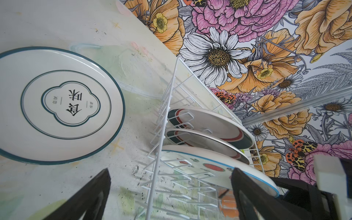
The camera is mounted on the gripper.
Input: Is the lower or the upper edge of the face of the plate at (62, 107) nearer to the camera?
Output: Lower
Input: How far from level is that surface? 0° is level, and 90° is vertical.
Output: 1°
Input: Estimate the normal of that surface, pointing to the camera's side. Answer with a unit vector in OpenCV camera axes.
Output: (0.69, -0.39, -0.61)
